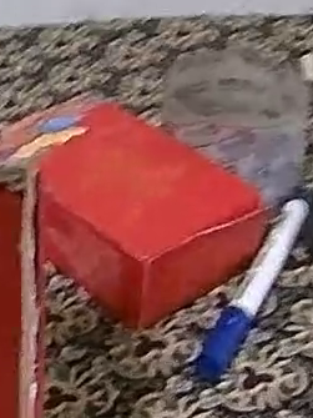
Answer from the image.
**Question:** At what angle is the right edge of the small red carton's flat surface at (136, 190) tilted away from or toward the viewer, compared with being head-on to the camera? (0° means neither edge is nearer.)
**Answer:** 3° away

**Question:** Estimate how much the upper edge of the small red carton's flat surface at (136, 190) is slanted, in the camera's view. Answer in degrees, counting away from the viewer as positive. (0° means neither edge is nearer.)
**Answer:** 55

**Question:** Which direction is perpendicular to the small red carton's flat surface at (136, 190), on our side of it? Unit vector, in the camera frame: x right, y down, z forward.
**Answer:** (0.05, -0.80, -0.60)

